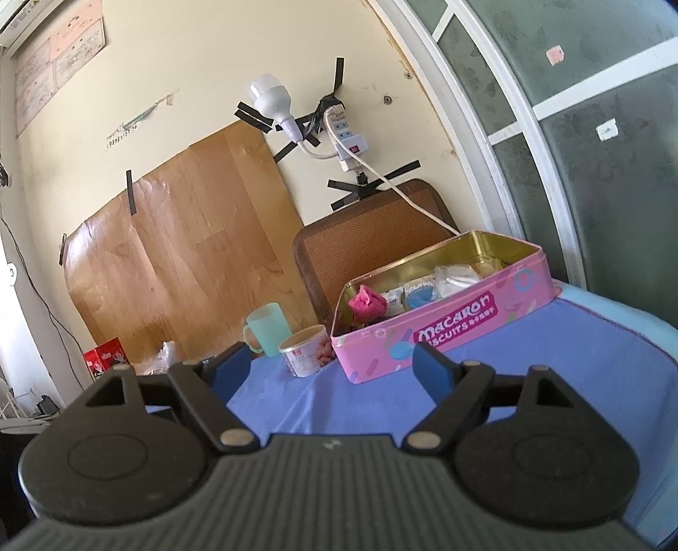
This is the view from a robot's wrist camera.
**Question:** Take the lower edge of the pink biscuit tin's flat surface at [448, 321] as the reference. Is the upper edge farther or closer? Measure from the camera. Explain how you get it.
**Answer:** Normal (right, down, forward): x=-0.08, y=0.23, z=-0.97
Result: Closer.

